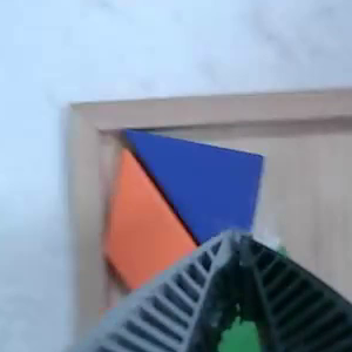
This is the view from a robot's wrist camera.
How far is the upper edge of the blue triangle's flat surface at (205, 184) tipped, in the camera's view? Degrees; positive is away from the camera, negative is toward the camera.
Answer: 5
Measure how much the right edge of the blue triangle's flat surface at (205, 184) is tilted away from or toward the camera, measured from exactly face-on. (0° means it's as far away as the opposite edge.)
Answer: toward by 4 degrees
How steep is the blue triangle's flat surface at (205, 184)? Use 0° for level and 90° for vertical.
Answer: 1 degree
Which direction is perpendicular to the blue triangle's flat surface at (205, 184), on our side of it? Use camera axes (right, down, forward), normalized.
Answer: x=-0.12, y=-0.10, z=-0.99
